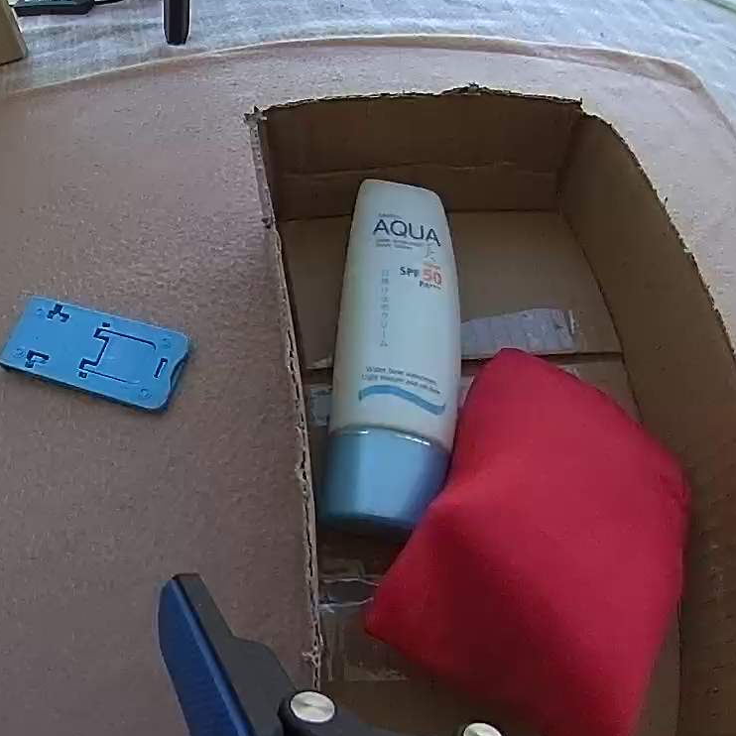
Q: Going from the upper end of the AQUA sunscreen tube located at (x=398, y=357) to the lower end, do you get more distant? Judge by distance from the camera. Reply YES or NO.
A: NO
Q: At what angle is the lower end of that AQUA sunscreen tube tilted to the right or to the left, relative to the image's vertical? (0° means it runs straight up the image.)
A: 2 degrees to the left
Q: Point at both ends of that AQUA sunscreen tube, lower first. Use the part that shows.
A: (x=381, y=534) and (x=394, y=180)
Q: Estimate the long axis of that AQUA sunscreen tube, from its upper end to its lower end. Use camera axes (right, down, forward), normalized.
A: [-0.08, 0.88, -0.47]
